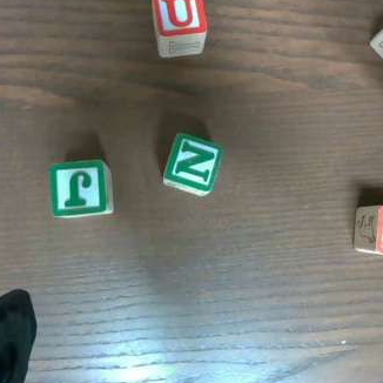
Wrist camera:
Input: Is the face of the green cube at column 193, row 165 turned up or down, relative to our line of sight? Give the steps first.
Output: Normal (right, down, forward): (0.05, -0.09, -0.99)
Result: Up
